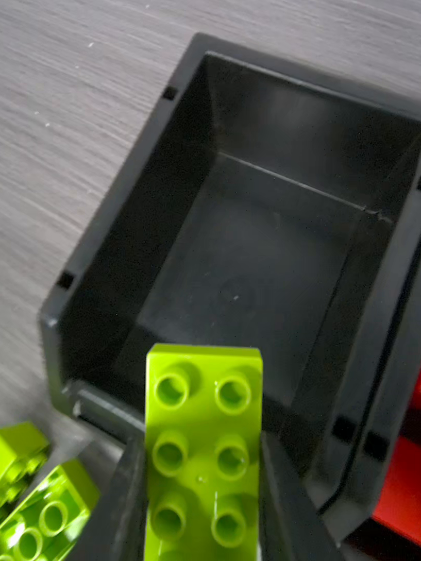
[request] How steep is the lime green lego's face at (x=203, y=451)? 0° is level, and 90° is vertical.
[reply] 14 deg
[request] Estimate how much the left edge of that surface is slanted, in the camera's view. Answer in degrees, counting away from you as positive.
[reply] 1
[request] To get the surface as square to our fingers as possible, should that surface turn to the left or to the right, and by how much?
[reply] 0 deg
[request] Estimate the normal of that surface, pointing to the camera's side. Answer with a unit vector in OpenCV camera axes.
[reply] (0.00, -0.03, -1.00)
